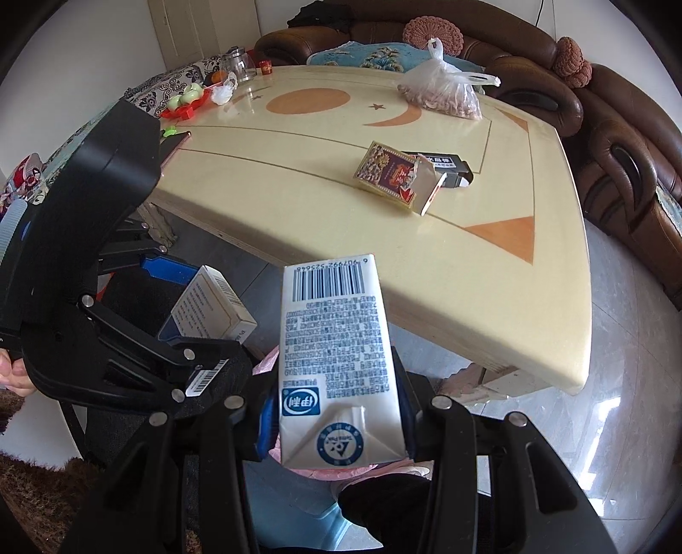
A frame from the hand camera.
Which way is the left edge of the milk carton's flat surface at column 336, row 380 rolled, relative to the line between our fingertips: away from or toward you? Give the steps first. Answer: Normal (right, down, forward): x=-0.14, y=-0.54, z=-0.83
Line between the fingertips: x=1.00, y=0.00, z=0.02
Result: Away.
